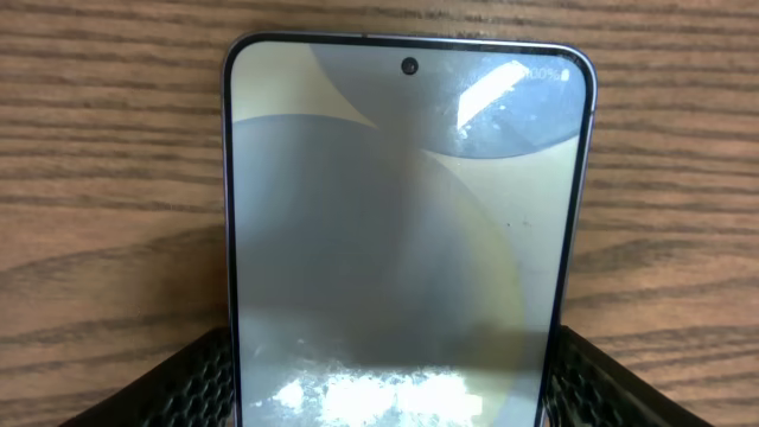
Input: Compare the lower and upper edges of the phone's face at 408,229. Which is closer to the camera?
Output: Upper
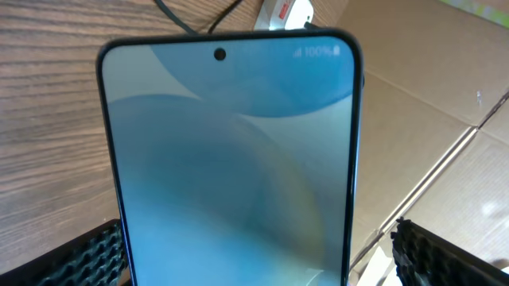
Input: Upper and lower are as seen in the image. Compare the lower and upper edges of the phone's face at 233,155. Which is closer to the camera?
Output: Upper
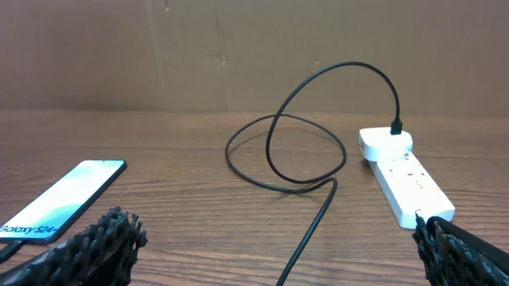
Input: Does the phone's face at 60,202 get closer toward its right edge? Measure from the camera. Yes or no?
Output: Yes
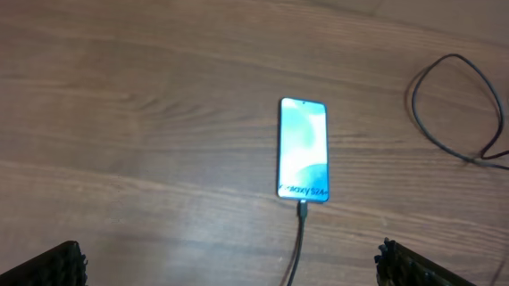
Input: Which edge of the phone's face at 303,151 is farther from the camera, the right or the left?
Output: Right
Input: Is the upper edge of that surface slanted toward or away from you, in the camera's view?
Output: Away
